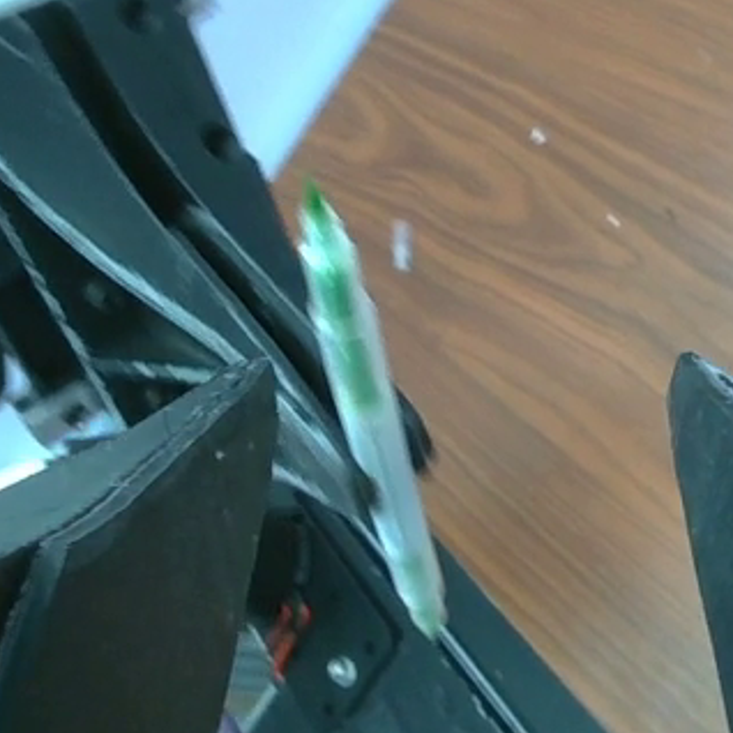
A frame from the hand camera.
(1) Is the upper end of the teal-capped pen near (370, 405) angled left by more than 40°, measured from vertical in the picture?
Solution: No.
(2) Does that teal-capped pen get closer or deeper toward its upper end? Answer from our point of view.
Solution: Closer.
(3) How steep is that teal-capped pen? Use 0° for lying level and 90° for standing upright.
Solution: 53°.
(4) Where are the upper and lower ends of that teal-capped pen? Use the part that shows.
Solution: (310, 186) and (434, 636)
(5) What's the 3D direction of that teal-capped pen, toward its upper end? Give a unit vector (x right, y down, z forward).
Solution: [-0.19, -0.69, -0.70]
